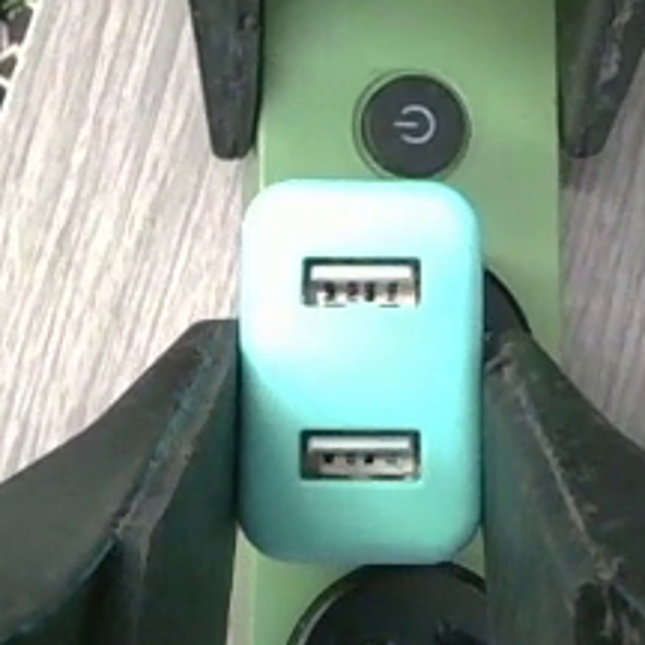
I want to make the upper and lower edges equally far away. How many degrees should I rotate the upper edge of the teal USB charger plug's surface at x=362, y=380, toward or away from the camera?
turn it 2° away from the camera
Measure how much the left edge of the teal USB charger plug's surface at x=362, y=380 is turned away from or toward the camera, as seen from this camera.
1° away
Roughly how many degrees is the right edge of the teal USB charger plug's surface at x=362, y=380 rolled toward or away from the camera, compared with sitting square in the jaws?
0°
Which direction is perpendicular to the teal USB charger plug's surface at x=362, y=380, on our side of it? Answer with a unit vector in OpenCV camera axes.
x=-0.04, y=-0.01, z=-1.00
